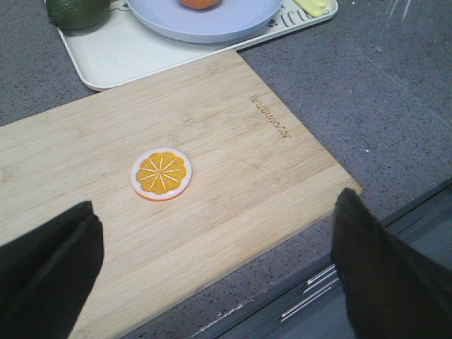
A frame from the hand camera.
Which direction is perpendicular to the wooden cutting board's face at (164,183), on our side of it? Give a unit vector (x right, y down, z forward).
x=0.04, y=-0.55, z=-0.84
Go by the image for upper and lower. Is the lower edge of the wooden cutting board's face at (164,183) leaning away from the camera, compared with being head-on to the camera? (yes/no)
no
